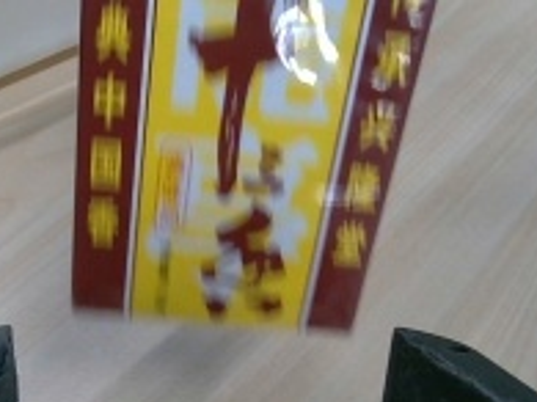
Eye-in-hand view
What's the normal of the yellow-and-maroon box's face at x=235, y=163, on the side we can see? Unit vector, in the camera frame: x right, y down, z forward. (0.17, 0.07, -0.98)
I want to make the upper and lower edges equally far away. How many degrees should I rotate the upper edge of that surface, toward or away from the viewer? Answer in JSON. {"turn": "none", "degrees": 0}
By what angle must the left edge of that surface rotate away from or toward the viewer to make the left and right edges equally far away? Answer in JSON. {"turn": "away", "degrees": 7}
